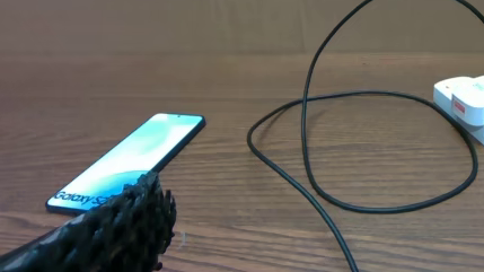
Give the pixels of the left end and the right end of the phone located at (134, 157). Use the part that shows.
(54, 216) and (198, 110)
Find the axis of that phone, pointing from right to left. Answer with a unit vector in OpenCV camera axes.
(-0.58, 0.56, -0.59)
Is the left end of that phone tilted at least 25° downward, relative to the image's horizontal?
yes
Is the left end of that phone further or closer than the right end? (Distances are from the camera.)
closer
